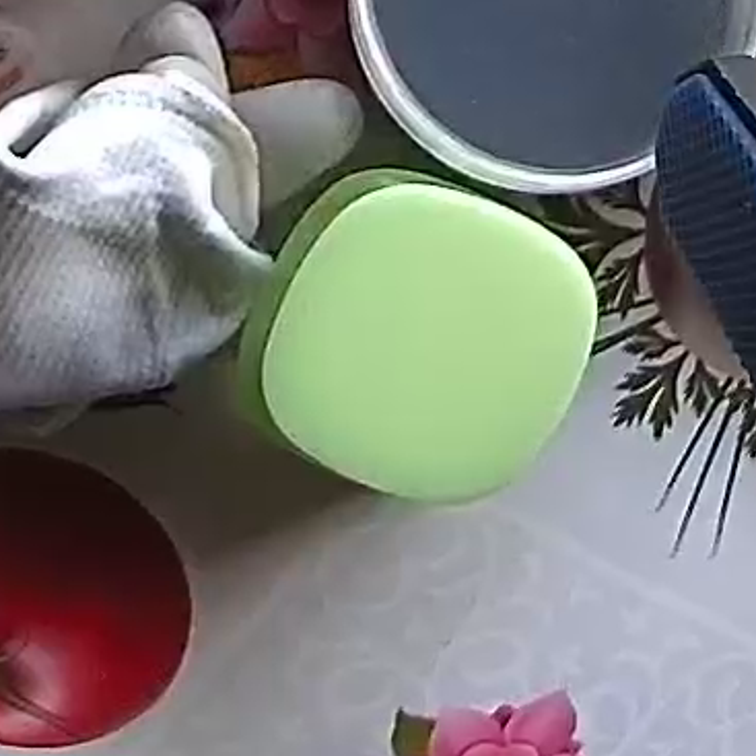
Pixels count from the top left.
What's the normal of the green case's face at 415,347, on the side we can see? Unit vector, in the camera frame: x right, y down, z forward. x=0.07, y=0.09, z=-0.99
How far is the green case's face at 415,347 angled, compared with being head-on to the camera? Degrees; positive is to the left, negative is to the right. -6
